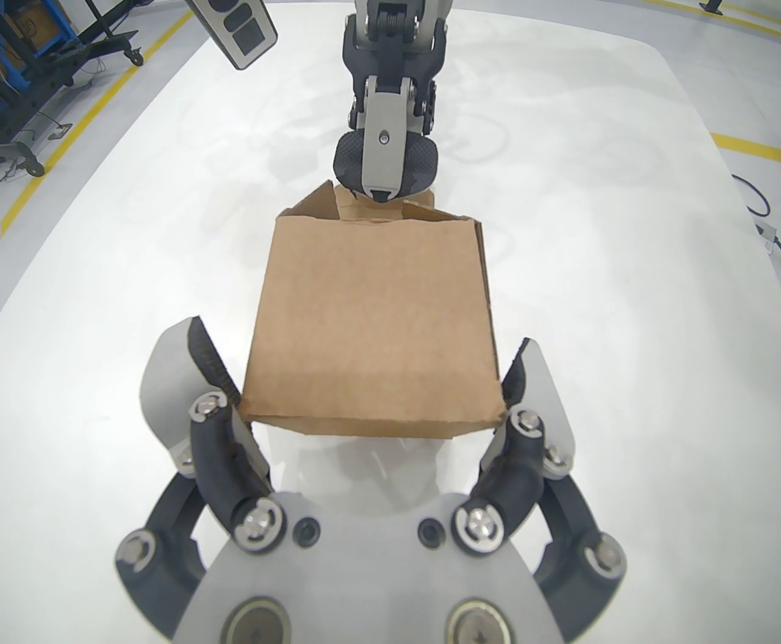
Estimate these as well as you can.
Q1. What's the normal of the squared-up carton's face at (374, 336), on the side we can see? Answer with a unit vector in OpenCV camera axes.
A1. x=0.04, y=-0.39, z=-0.92

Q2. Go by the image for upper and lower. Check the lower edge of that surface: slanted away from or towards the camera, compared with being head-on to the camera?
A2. Towards

